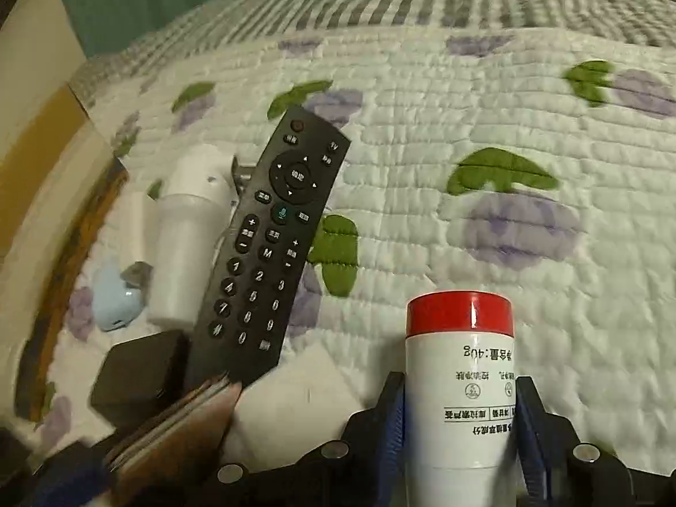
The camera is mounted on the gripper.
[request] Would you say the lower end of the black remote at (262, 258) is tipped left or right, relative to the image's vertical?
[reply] left
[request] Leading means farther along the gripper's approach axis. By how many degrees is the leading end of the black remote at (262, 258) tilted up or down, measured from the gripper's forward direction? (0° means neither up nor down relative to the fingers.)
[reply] up by 56 deg
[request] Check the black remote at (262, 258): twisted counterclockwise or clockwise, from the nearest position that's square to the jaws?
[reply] clockwise
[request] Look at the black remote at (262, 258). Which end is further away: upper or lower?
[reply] the upper end
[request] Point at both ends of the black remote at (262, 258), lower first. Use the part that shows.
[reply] (221, 406) and (327, 117)
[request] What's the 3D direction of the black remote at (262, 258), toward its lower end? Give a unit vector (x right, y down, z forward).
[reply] x=-0.29, y=0.89, z=-0.34
